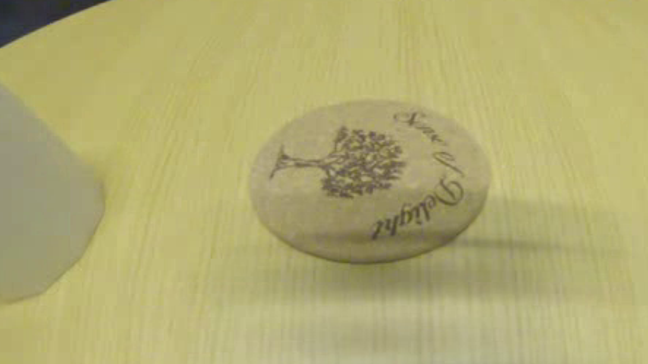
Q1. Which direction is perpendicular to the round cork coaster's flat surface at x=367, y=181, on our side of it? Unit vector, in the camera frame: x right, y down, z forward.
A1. (-0.12, -0.62, -0.77)

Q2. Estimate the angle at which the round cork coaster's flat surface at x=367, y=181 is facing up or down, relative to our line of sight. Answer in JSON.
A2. {"direction": "up", "degrees": 39}

